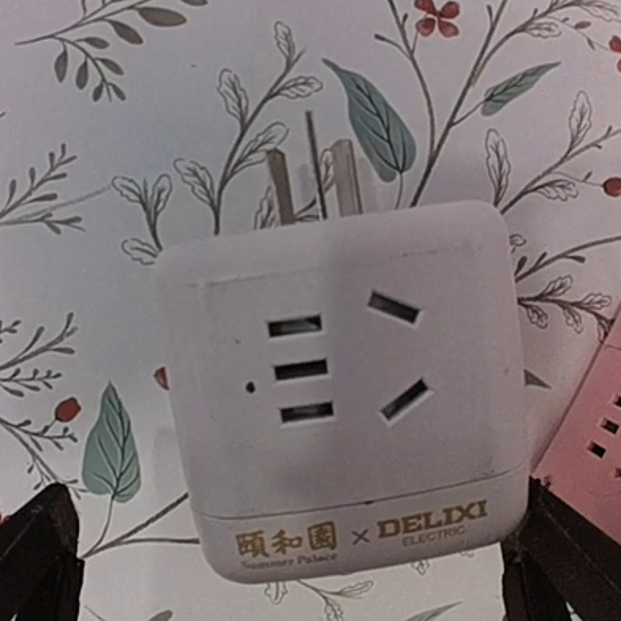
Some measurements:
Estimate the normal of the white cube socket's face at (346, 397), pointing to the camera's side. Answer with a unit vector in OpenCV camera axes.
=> [0.01, 0.08, -1.00]
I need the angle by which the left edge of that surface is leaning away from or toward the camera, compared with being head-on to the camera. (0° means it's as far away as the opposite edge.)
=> toward the camera by 4°
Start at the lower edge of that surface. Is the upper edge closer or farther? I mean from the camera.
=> closer
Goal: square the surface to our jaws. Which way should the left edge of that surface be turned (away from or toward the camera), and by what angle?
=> turn it toward the camera by 2°
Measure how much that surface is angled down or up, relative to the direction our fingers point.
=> up by 28°
